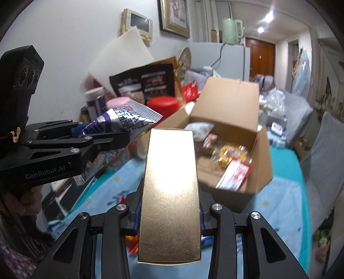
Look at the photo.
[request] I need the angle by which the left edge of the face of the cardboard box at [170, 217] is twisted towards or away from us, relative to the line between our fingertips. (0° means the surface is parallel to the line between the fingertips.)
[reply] 1° away from us
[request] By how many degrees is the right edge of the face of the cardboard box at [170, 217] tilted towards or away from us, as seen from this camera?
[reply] 0°
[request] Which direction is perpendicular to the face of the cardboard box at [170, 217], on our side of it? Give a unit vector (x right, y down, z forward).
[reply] (0.01, -0.66, -0.75)
